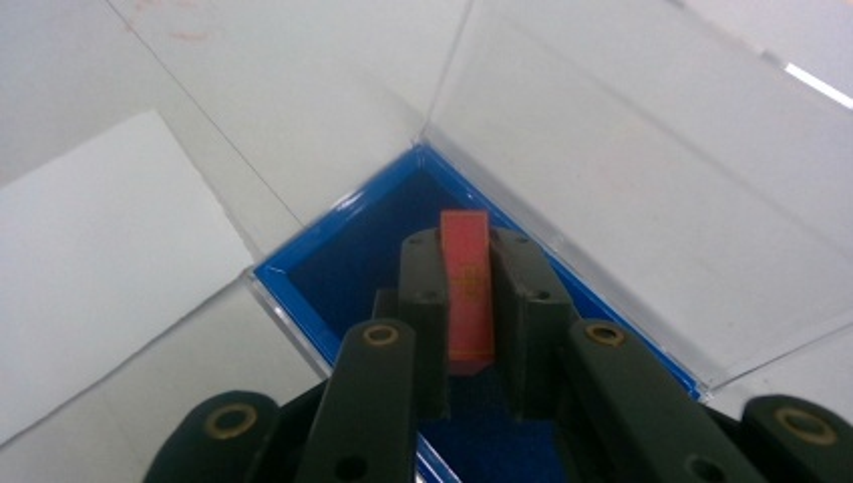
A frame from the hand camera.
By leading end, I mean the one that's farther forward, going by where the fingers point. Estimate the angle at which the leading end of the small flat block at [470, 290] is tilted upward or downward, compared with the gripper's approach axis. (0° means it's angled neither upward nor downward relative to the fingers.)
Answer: Up by 47°.
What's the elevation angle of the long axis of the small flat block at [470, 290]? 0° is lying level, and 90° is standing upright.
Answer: 1°.
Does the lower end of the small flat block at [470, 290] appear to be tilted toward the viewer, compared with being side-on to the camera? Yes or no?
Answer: Yes.
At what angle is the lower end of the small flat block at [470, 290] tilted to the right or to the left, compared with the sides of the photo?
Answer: Right by 5°.
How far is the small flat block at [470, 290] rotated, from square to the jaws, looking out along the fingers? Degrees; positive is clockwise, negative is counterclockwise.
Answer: -3
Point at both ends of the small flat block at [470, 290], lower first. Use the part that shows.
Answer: [476, 375] and [463, 208]
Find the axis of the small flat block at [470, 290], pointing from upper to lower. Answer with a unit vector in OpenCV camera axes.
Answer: [0.03, 0.90, -0.43]
